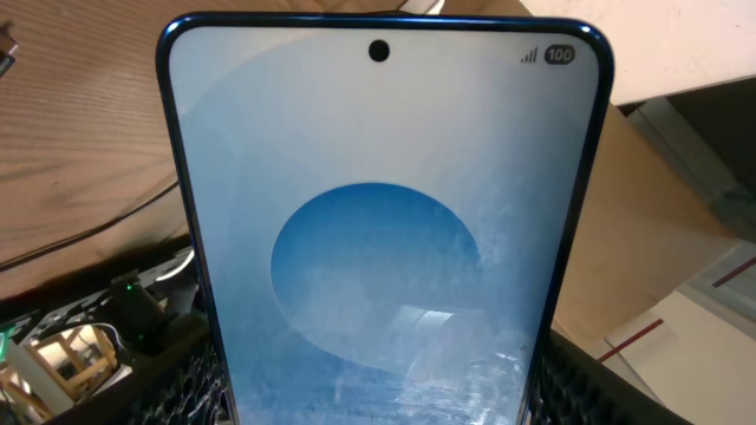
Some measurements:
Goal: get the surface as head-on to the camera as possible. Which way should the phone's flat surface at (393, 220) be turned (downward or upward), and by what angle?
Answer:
turn it upward by 22 degrees
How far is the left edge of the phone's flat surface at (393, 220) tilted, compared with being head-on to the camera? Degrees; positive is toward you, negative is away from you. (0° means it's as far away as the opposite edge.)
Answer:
0
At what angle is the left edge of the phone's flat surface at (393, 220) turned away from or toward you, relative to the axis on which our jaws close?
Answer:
away from me by 1 degree
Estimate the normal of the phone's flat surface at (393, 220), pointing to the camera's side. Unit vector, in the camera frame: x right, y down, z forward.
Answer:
(-0.03, 0.36, -0.93)
